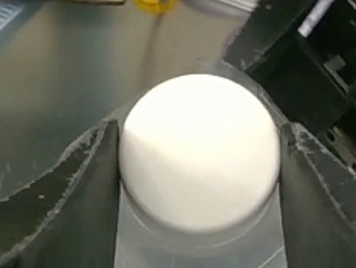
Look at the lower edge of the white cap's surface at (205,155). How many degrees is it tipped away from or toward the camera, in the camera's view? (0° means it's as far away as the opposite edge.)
Toward the camera by 16°

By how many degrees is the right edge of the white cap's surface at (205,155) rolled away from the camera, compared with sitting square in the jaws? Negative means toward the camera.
3

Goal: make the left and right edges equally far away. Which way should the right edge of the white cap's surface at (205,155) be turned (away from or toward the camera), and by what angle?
Turn it toward the camera by 2°

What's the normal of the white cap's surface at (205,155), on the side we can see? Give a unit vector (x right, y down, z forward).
(-0.01, -0.32, -0.95)

